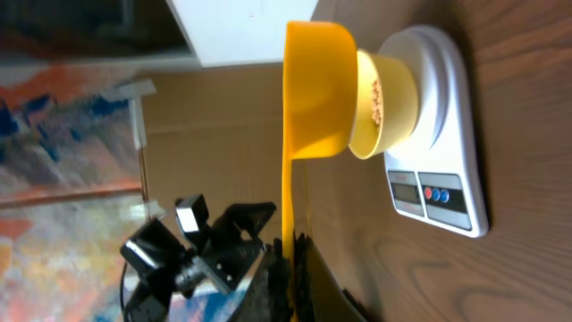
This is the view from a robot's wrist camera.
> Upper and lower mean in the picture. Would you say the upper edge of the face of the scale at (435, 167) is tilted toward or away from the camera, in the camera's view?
Toward.
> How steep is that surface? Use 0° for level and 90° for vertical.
8 degrees.
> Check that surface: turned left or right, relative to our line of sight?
Left.
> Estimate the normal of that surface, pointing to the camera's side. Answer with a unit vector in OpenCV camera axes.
x=-0.96, y=0.24, z=-0.13
